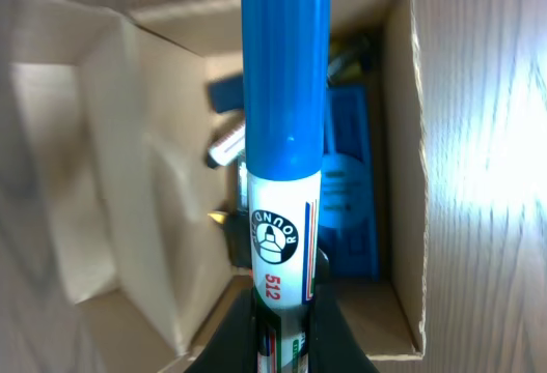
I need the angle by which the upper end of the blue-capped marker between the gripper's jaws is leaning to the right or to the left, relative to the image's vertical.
0°

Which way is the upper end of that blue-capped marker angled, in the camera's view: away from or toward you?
Toward me

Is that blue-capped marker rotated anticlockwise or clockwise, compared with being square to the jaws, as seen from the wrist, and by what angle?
1° anticlockwise

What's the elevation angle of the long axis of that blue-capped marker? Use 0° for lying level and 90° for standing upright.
10°

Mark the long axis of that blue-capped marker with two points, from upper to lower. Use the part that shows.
(283, 0) and (283, 372)

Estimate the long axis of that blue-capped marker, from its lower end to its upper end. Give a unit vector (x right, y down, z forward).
[-0.01, -0.93, -0.36]

